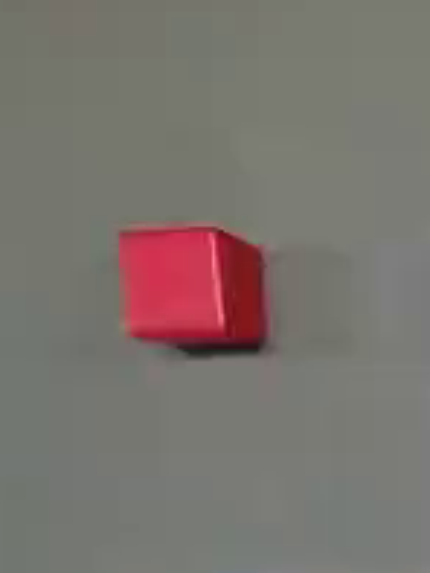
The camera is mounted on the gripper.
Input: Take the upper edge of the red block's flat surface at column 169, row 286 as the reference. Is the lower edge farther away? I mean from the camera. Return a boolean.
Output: False
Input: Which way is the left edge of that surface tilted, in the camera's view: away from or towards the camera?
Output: Away.
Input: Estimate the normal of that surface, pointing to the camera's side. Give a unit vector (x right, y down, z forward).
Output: [-0.41, -0.15, -0.90]
